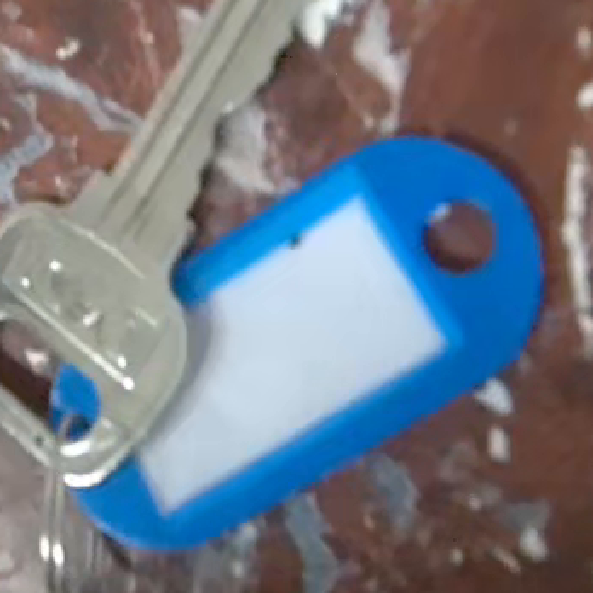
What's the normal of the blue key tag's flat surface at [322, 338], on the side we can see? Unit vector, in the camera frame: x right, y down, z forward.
[-0.10, 0.03, -0.99]

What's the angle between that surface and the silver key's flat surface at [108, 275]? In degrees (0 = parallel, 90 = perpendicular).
10 deg.

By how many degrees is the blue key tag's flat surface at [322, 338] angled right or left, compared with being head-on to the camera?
5 deg left.

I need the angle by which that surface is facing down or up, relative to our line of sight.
4 deg down.

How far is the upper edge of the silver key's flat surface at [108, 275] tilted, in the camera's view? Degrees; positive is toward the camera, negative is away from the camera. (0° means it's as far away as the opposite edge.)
-7

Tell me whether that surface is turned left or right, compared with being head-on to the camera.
Left.

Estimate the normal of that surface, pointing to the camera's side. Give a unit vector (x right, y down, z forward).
[-0.22, -0.09, -0.97]

